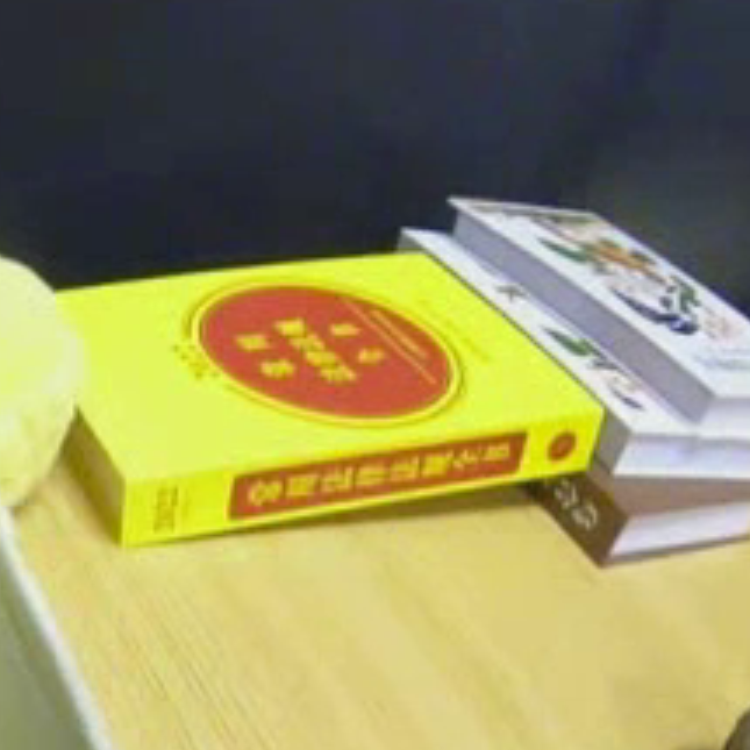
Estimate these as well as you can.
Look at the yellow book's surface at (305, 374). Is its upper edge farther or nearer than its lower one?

farther

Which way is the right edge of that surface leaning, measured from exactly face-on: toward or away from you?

away

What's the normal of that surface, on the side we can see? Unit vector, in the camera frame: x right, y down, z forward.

x=0.18, y=-0.83, z=-0.54

